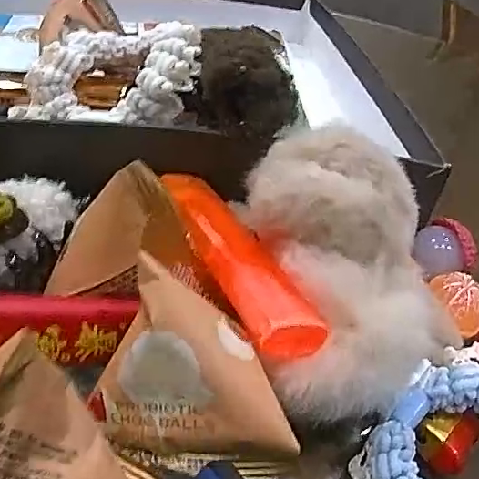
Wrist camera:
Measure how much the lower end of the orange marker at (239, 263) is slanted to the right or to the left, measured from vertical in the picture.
To the right by 34°
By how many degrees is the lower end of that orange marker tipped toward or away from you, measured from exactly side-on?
Toward me by 47°
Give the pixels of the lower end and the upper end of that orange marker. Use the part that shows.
(302, 361) and (171, 168)
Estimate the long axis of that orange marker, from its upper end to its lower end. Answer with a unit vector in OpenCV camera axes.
x=0.41, y=0.55, z=-0.73
